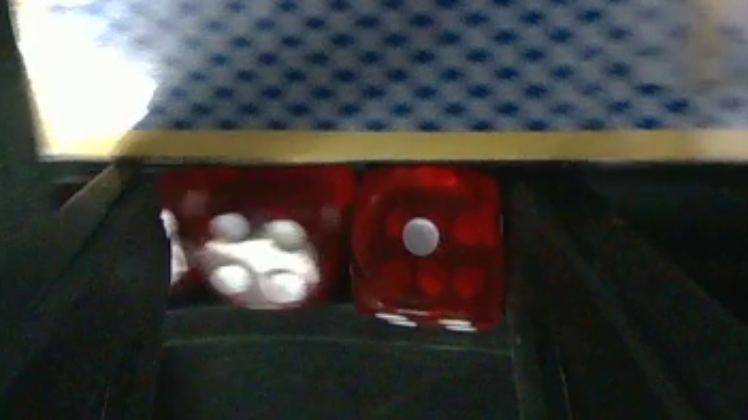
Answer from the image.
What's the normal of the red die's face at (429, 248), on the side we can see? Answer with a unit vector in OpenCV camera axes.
[-0.09, 0.37, -0.92]

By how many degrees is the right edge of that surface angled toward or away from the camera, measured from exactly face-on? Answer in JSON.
{"direction": "toward", "degrees": 2}

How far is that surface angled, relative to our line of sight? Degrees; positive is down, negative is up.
24

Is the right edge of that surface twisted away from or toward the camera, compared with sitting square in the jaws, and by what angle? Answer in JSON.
{"direction": "toward", "degrees": 7}

